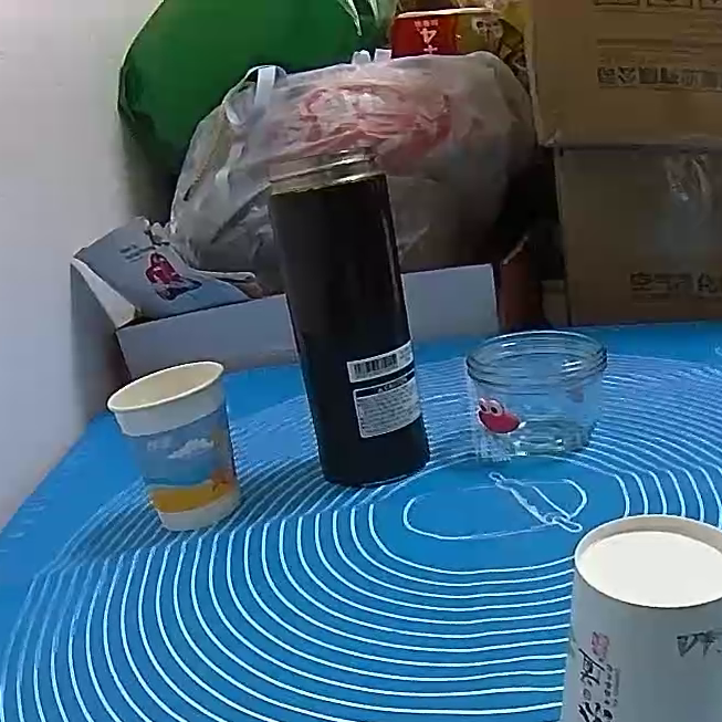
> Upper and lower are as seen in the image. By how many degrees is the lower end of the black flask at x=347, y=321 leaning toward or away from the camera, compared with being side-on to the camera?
Away by 11°.
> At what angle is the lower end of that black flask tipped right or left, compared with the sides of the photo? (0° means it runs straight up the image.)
Right by 10°.
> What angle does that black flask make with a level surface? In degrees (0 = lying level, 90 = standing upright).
87°.
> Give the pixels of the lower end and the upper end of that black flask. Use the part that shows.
x=377, y=484 and x=319, y=161
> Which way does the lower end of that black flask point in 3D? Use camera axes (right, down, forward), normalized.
x=0.17, y=0.96, z=0.23
